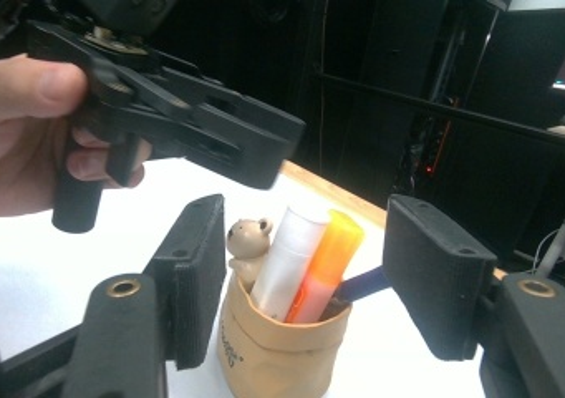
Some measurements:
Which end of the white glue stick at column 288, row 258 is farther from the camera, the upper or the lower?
Lower
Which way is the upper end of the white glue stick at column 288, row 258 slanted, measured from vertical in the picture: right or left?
Right
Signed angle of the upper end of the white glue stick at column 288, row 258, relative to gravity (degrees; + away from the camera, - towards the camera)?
8
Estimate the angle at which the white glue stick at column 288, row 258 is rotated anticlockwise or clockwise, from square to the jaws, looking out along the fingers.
Clockwise by 19°
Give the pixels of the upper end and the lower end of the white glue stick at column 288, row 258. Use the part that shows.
column 311, row 204 and column 264, row 314
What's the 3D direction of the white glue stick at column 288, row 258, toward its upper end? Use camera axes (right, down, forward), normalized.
(0.35, -0.89, -0.29)
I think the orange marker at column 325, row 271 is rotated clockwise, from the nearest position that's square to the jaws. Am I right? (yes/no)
Yes
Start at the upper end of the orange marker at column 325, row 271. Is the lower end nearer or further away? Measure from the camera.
Further away
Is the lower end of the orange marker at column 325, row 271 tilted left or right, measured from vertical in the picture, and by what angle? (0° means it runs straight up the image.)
Left by 26°
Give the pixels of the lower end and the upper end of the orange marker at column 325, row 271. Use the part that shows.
column 298, row 328 and column 352, row 216
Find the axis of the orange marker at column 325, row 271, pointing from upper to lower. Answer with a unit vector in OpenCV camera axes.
(-0.37, 0.89, 0.27)
